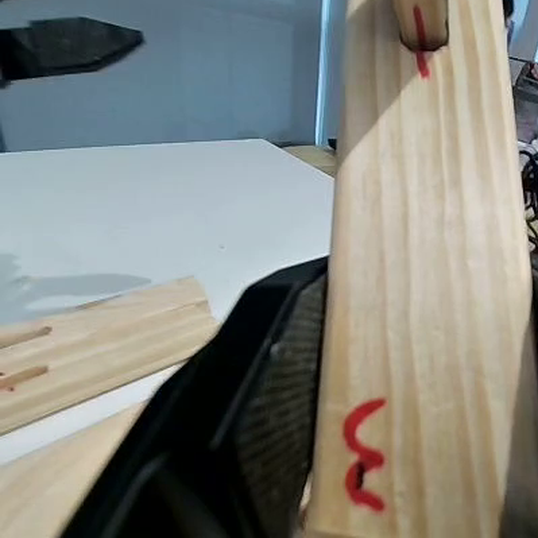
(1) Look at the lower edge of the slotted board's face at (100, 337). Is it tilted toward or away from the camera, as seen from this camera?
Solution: Toward
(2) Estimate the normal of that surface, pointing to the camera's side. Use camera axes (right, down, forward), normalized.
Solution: (0.03, -0.82, -0.58)
